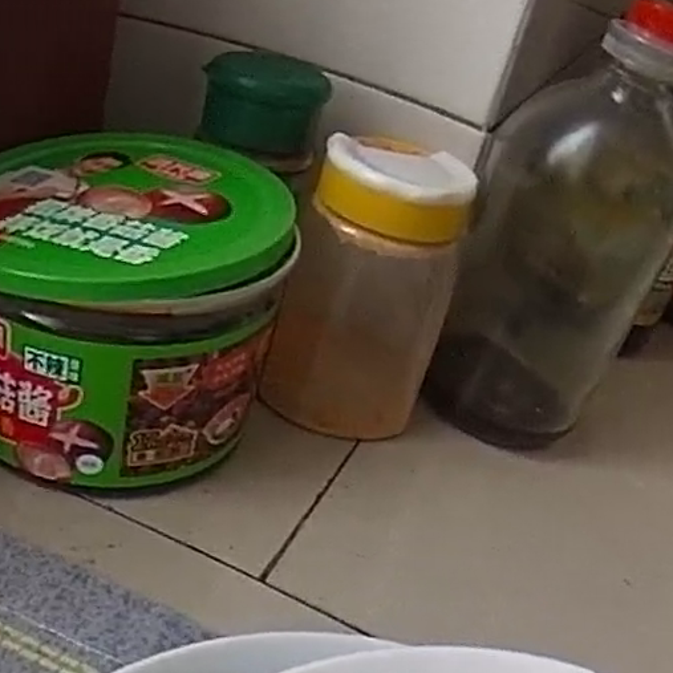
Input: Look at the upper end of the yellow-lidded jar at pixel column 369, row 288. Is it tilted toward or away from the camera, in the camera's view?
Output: toward the camera
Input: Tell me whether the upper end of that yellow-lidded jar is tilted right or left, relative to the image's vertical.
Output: right
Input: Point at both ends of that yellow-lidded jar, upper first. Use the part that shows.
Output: column 407, row 140 and column 331, row 438
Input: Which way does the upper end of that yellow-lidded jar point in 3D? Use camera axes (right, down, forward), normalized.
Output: x=0.21, y=-0.87, z=-0.44
